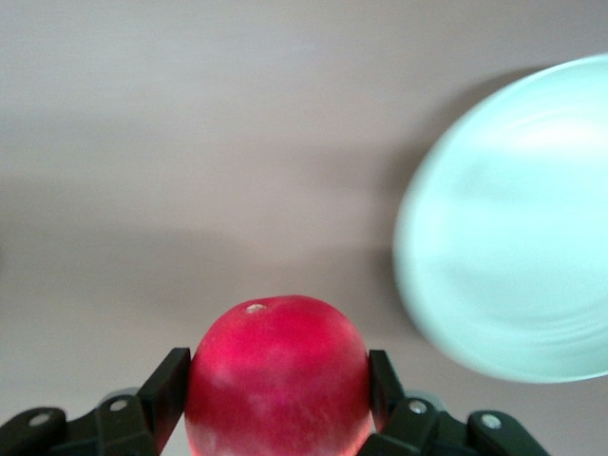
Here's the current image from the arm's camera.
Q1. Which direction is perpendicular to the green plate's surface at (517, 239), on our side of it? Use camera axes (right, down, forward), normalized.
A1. x=-0.05, y=0.29, z=-0.96

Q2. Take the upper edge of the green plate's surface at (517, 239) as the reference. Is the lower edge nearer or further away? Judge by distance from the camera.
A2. further away

